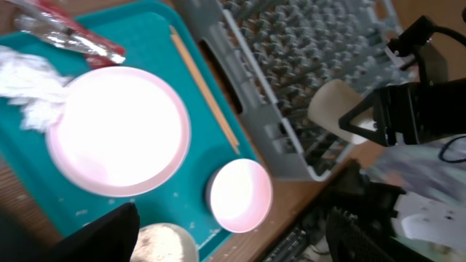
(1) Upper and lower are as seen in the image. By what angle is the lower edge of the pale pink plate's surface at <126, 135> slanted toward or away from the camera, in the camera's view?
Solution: 5° toward the camera
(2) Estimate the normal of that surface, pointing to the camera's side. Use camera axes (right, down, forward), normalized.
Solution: x=0.50, y=-0.10, z=-0.86
